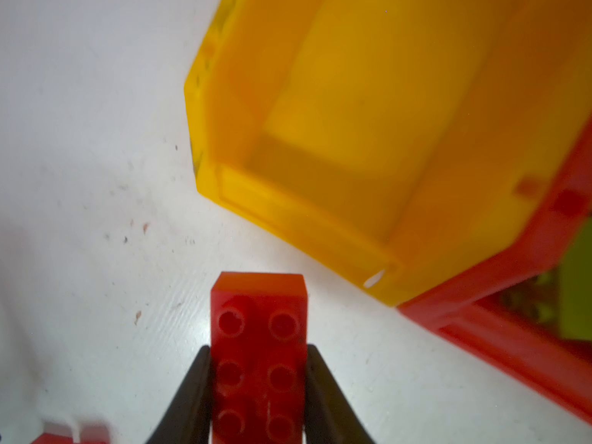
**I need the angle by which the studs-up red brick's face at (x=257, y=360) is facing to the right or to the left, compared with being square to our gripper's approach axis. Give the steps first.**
Normal (right, down, forward): x=0.12, y=0.07, z=-0.99
Fingers: x=-0.15, y=-0.48, z=0.86
Result: 3 degrees to the left

